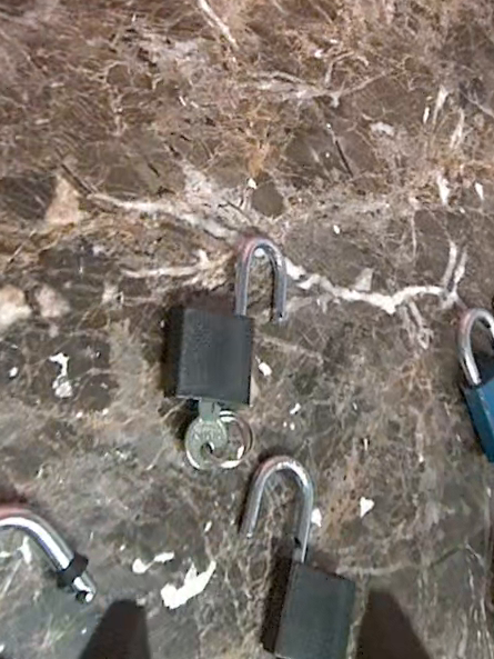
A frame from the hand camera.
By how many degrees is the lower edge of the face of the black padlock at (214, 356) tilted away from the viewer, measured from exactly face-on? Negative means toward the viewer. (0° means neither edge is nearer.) -3
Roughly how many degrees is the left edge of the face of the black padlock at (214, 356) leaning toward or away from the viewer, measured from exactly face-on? 39 deg toward the viewer
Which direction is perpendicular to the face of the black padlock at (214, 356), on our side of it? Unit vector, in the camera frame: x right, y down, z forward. (0.66, -0.07, -0.75)
